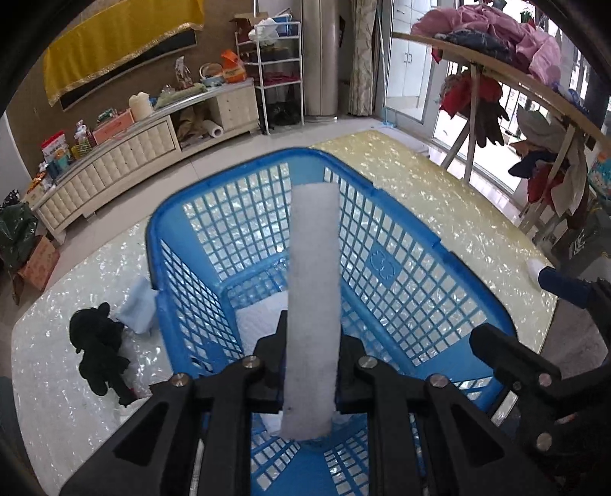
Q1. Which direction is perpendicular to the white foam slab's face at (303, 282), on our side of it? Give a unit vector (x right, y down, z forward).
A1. (-0.05, -0.25, -0.97)

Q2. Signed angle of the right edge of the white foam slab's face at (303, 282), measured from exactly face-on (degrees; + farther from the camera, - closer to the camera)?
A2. -4

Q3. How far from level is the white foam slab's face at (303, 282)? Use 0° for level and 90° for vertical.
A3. 24°

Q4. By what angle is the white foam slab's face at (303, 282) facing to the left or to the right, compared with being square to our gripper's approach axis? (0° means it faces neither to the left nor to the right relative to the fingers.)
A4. 4° left

